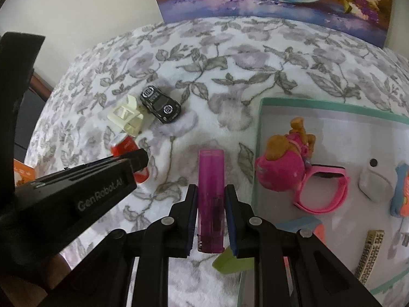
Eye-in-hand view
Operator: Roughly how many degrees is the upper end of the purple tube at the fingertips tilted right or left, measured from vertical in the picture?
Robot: 0°.
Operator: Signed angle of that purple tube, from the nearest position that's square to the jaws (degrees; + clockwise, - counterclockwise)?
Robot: 0
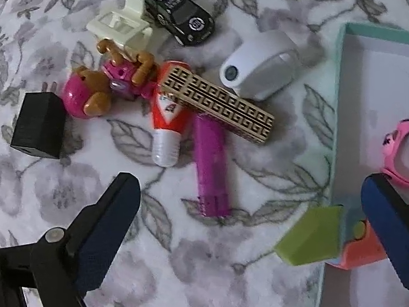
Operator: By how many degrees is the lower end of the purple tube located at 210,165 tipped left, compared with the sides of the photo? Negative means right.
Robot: -5
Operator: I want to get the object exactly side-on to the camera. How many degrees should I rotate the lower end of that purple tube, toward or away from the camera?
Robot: Turn it away from the camera by 9°.
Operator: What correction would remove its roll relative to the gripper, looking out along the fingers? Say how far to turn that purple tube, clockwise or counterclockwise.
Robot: Turn it clockwise by 8°.
